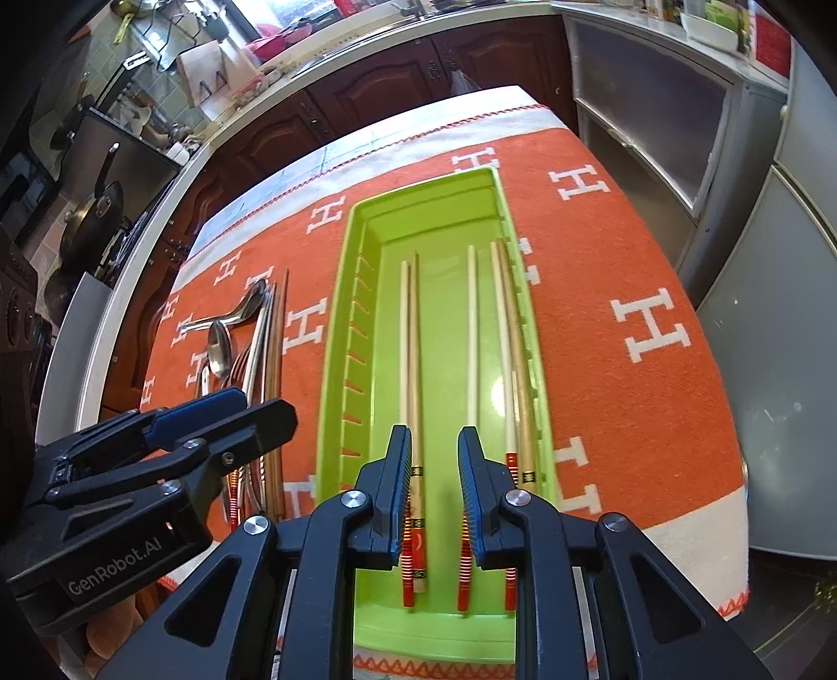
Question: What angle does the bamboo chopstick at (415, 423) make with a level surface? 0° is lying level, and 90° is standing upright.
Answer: 1°

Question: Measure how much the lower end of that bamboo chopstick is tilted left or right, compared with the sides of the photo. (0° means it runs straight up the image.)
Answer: 1° right

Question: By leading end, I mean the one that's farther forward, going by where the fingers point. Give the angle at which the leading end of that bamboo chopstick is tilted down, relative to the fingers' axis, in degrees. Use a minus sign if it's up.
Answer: -49

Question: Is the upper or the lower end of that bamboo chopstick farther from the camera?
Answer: The upper end

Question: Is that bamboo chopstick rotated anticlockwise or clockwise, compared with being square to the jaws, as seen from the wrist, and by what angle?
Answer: 3° anticlockwise

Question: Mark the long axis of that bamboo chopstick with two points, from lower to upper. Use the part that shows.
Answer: (421, 592) and (413, 252)

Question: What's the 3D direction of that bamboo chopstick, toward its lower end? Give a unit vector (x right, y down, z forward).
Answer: (0.02, 0.87, -0.49)

